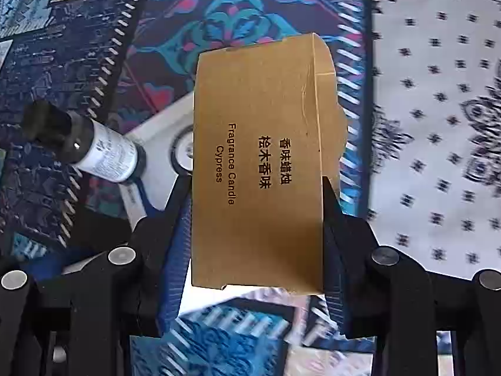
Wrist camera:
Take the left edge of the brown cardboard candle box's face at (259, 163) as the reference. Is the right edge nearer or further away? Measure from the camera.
nearer
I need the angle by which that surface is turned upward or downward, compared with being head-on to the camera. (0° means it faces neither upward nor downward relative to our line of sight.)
upward by 8 deg
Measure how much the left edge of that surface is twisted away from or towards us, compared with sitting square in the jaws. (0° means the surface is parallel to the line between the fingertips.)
away from us by 16 deg
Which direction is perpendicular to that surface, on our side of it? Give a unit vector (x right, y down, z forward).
x=-0.26, y=-0.07, z=-0.96
